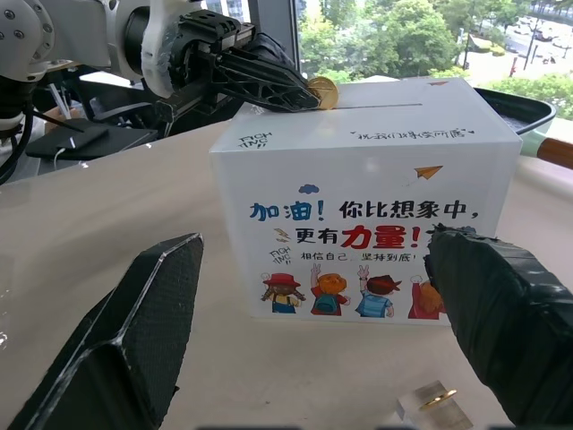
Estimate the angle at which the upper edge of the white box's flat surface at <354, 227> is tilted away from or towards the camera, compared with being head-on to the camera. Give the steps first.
Normal (right, down, forward): [-0.16, 0.55, -0.82]
Result: towards the camera by 35°
